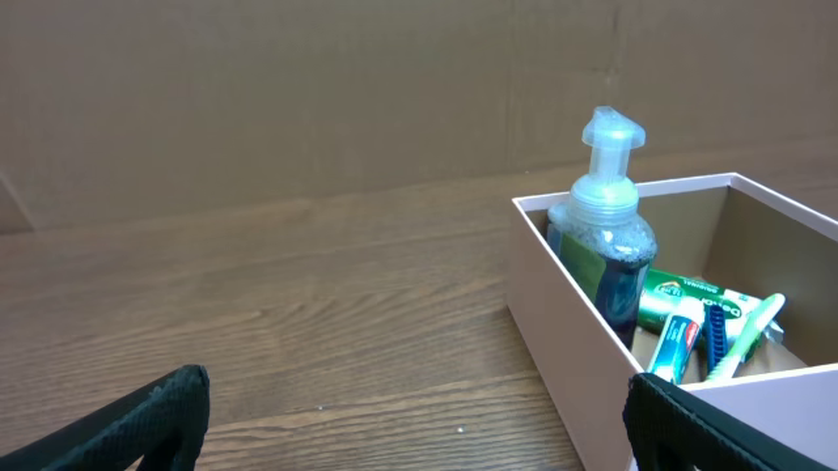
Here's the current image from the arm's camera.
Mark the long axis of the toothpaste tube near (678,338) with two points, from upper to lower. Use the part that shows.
(692,298) and (663,378)

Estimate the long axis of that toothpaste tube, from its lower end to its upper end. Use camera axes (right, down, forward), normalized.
[0.61, -0.55, 0.57]

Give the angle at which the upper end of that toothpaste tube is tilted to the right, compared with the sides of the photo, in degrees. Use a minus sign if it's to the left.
20

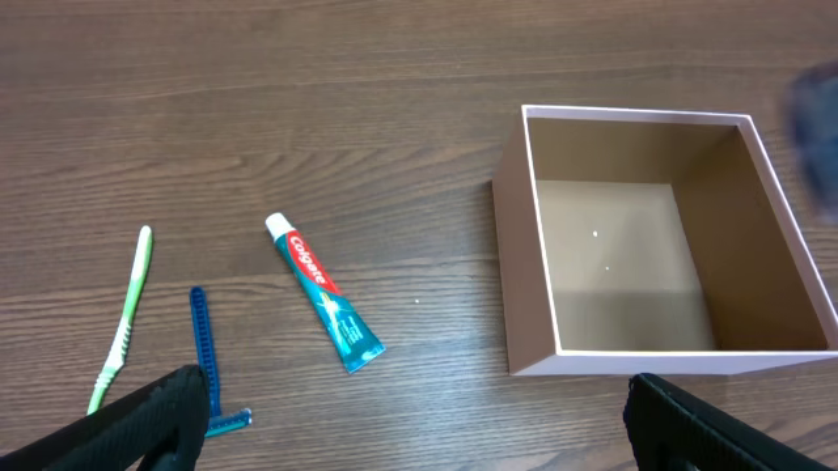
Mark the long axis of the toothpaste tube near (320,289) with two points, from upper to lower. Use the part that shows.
(272,215) and (368,362)

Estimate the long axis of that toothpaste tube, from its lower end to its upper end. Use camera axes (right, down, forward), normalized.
[-0.58, -0.77, 0.25]

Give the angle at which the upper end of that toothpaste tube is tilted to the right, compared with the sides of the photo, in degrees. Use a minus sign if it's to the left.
-33

